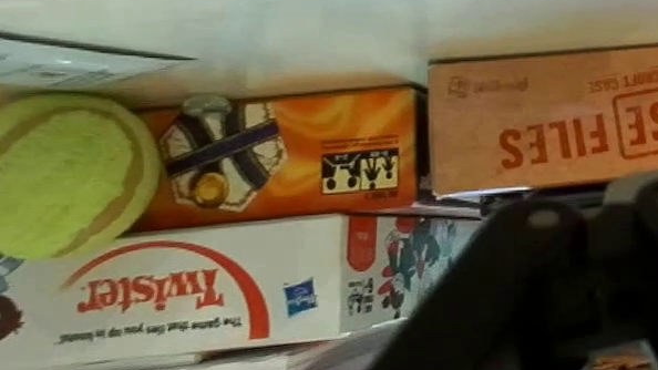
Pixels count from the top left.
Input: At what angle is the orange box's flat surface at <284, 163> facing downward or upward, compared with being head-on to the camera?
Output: 3° up
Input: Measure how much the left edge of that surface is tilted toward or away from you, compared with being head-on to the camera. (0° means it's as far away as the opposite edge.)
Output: 27° away
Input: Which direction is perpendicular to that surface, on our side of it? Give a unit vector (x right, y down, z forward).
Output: [-0.41, -0.01, -0.91]
